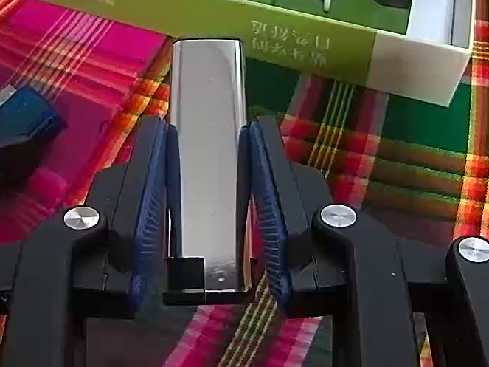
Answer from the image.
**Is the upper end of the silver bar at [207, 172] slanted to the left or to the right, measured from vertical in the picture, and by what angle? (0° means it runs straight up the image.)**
Right by 1°.

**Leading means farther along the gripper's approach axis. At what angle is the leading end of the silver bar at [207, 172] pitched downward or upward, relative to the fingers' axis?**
Up by 39°.

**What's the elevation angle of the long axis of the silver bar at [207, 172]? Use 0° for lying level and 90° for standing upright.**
9°.

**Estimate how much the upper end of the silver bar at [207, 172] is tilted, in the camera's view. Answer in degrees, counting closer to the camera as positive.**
-18

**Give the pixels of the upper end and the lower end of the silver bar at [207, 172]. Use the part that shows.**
[209, 39] and [206, 303]

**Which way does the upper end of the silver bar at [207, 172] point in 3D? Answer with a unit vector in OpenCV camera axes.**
x=-0.03, y=-0.96, z=0.26

